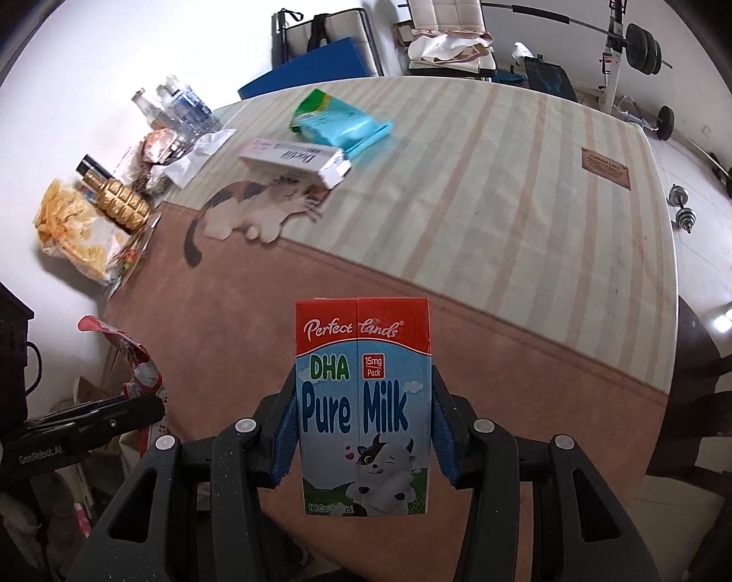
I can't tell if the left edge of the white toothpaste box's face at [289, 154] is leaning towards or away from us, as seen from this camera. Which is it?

Away from us

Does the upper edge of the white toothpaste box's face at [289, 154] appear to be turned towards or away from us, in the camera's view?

Away from us

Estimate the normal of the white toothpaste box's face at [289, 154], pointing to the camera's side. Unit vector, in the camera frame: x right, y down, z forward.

[-0.30, -0.38, -0.88]

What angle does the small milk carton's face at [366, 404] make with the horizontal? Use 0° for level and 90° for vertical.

18 degrees

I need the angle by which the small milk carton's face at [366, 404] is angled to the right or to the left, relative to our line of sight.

2 degrees to the left

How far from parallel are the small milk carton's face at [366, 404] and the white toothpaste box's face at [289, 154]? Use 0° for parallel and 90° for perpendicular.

18 degrees

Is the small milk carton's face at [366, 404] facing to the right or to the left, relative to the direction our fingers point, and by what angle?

2 degrees to the left

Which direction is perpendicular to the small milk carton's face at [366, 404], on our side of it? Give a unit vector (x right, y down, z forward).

[-0.03, -0.26, -0.97]

